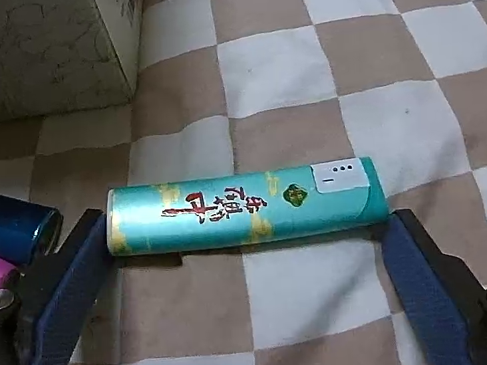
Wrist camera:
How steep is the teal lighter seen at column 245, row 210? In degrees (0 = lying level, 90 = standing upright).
4°

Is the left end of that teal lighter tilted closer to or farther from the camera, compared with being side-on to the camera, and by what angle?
Closer by 1°

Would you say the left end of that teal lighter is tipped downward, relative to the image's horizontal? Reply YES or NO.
YES

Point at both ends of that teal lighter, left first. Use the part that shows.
column 105, row 226 and column 384, row 185

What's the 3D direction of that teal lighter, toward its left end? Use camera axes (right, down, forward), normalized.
(-0.99, 0.15, -0.01)

